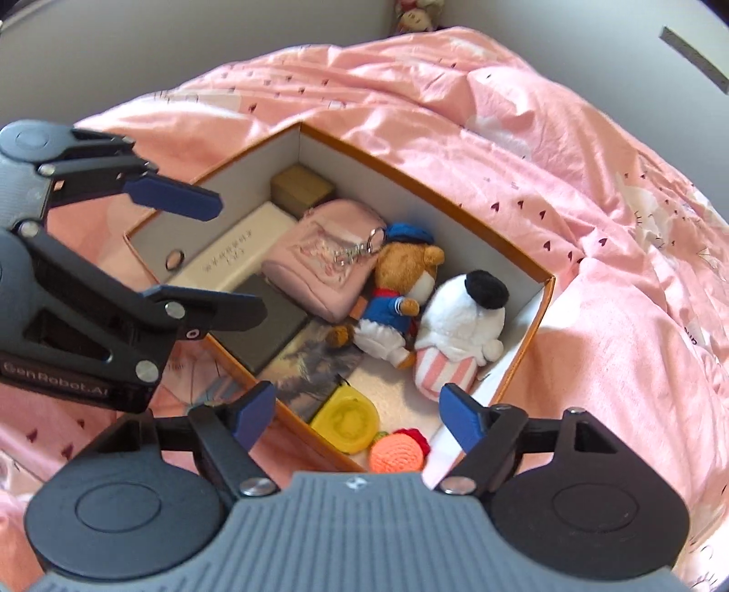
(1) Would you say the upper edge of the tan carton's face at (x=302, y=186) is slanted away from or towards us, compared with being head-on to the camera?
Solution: away from us
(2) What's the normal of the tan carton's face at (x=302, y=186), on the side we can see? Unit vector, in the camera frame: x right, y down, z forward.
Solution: (0.15, -0.48, -0.86)
